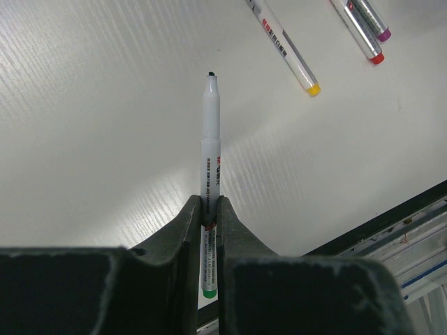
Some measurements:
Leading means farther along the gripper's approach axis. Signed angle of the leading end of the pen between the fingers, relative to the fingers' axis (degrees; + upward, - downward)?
61
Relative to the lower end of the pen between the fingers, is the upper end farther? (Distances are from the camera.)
No.
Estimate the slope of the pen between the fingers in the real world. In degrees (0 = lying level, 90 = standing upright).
6°.
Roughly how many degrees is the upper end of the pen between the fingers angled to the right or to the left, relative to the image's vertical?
Right by 1°.
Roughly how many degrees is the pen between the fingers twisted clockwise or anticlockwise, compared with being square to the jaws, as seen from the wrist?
Clockwise by 3°.
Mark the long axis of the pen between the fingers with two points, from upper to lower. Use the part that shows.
<212, 72> and <208, 298>
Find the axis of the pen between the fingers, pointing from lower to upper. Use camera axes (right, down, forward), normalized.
[0.03, -0.94, -0.34]
